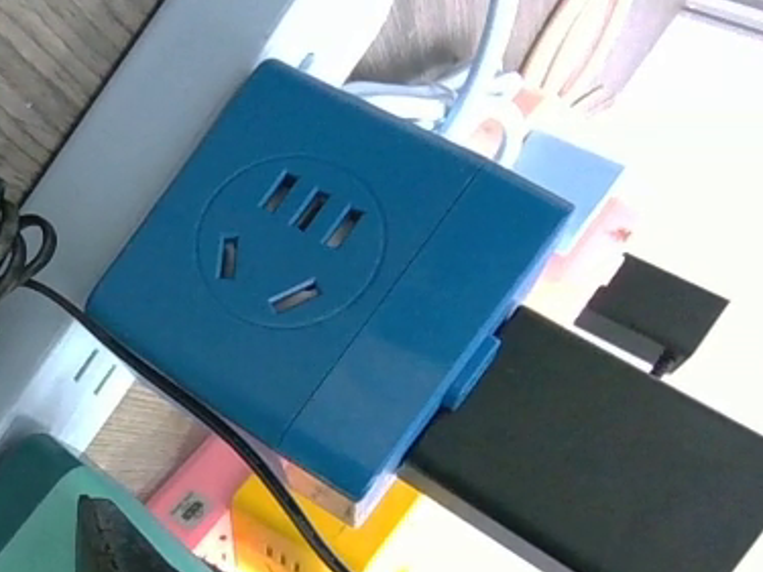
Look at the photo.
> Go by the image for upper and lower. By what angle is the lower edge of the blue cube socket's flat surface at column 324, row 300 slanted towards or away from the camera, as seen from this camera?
16 degrees towards.
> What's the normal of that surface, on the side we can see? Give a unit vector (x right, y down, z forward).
(0.01, -0.30, -0.96)
